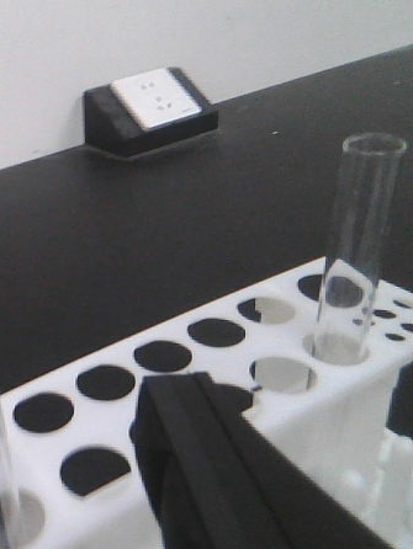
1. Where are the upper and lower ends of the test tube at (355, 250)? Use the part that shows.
(374, 133) and (336, 364)
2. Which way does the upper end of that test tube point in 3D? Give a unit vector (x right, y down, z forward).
x=0.01, y=-0.81, z=-0.58
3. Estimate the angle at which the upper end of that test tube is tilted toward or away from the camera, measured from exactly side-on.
34 degrees toward
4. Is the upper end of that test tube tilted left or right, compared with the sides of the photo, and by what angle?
9 degrees right
